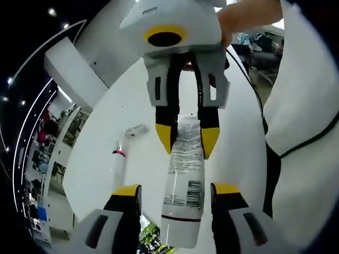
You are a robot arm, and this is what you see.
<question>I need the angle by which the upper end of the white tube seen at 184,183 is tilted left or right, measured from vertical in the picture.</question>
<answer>right by 5 degrees</answer>
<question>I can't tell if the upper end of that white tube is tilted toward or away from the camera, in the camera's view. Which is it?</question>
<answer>away</answer>
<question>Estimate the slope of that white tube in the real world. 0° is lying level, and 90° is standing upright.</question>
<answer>9 degrees</answer>
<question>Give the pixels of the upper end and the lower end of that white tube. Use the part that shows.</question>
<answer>189,116 and 176,247</answer>
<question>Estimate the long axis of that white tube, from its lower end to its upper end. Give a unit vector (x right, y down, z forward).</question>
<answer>x=0.15, y=-0.72, z=0.68</answer>
